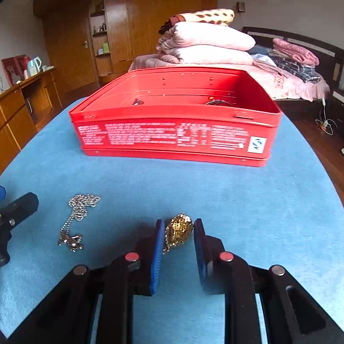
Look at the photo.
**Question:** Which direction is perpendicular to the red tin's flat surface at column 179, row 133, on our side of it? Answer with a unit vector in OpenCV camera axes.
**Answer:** x=-0.19, y=0.69, z=-0.70

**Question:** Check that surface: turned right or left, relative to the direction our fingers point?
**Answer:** Left.

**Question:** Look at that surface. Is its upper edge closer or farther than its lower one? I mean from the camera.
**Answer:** Closer.

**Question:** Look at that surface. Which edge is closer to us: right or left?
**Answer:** The right edge.

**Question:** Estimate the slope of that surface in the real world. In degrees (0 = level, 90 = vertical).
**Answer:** 90 deg.

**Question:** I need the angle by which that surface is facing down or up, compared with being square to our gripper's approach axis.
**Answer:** 33 deg down.

